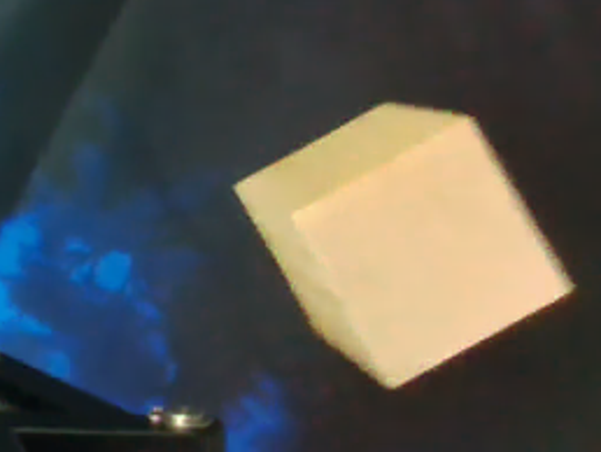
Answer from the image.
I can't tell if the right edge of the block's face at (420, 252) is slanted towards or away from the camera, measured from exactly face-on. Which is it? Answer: Away from the camera.
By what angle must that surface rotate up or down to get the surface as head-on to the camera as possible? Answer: Turn it 13° up.
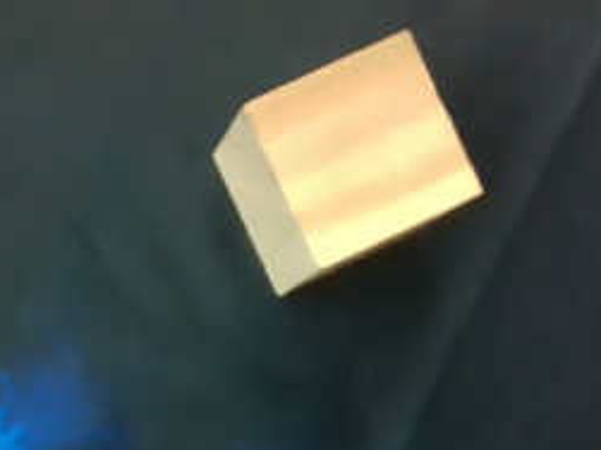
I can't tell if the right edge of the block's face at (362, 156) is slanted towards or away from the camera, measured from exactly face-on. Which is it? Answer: Away from the camera.
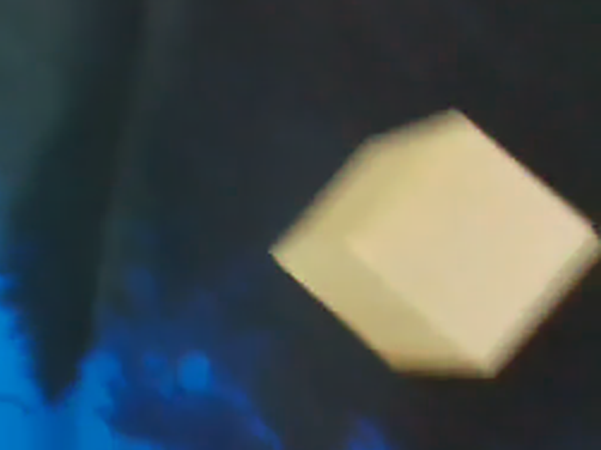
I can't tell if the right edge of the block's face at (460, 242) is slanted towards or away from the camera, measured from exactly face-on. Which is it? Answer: Away from the camera.
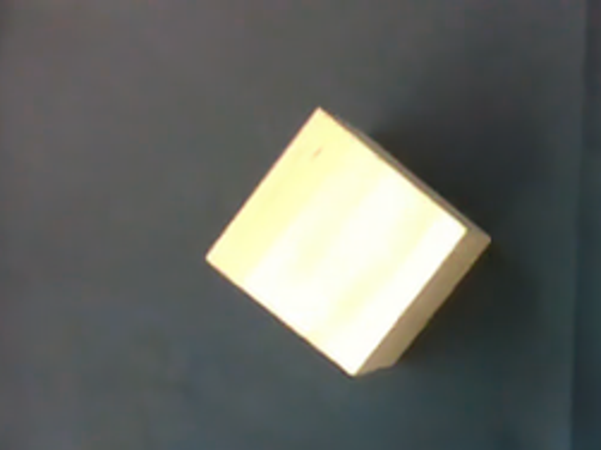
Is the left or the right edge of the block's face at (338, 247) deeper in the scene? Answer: The left edge.
